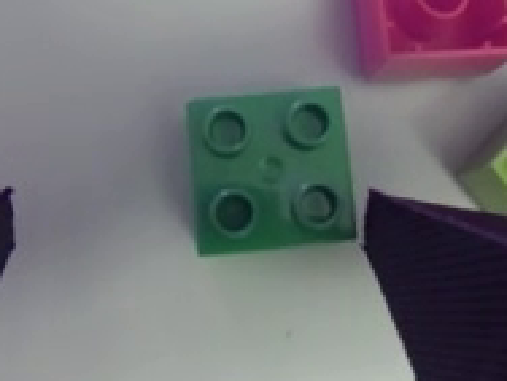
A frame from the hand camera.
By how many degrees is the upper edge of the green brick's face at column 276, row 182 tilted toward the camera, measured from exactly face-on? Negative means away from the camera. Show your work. Normal (right, down, forward): (0.05, -0.08, -1.00)
Result: -5
